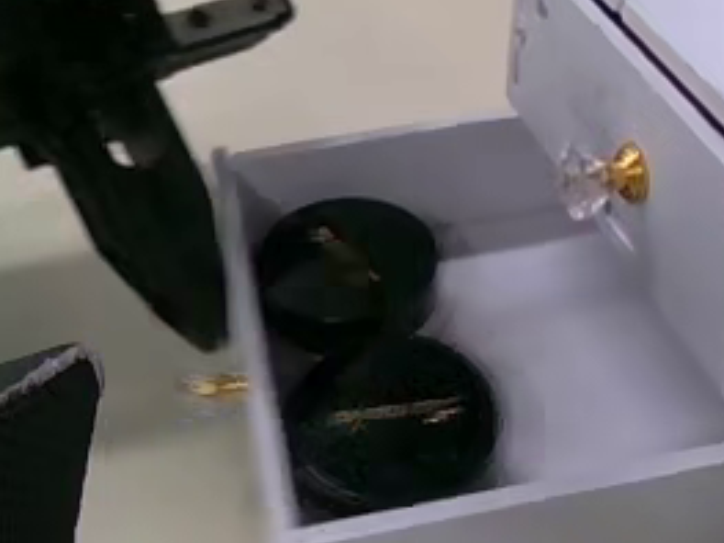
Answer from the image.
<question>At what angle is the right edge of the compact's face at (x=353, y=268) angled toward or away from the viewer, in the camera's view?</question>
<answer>Toward the viewer by 2°</answer>
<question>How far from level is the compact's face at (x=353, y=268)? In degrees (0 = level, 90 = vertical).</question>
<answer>6°</answer>
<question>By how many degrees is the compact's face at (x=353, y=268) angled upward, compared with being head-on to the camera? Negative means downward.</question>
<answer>44</answer>
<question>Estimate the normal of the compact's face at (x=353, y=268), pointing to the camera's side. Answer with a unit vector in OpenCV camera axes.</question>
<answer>[-0.02, -0.69, -0.72]</answer>
